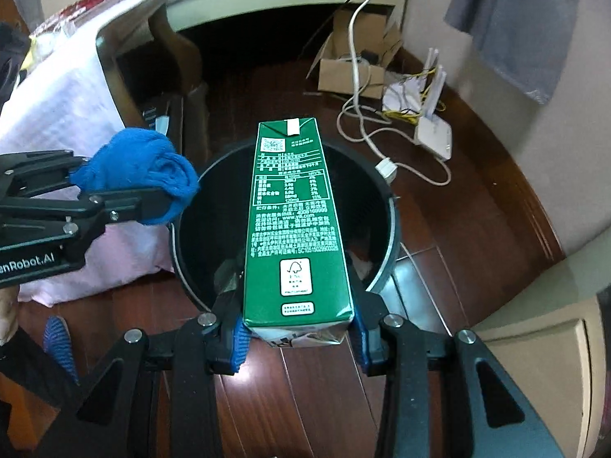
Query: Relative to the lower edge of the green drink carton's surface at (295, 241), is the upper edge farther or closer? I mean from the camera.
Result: Farther
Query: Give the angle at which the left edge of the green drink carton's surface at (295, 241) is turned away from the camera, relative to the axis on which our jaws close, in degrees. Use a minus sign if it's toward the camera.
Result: 5
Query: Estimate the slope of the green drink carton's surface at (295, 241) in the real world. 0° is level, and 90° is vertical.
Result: 12°
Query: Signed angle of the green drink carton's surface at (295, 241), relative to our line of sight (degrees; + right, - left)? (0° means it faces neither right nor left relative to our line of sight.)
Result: -6
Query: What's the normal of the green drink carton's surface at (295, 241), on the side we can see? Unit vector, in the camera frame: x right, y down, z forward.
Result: x=-0.06, y=-0.60, z=-0.80
